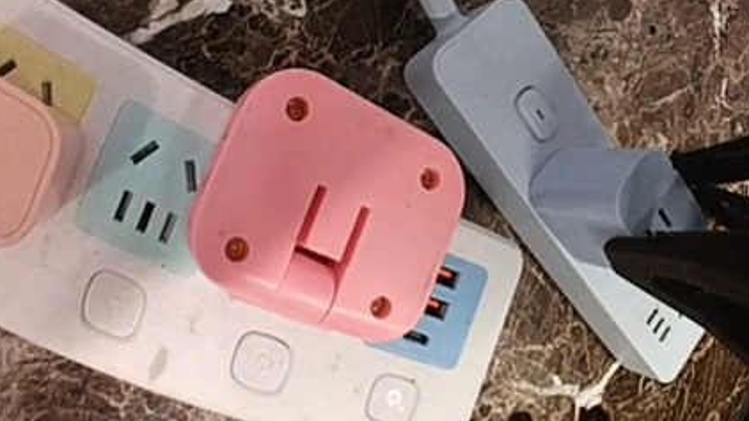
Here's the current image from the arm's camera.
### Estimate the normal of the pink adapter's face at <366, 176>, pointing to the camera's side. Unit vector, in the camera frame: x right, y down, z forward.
[0.39, 0.07, -0.92]

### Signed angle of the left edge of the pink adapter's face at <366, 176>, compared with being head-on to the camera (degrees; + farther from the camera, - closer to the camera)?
-22

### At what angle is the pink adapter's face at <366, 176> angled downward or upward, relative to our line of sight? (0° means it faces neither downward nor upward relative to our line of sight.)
2 degrees down

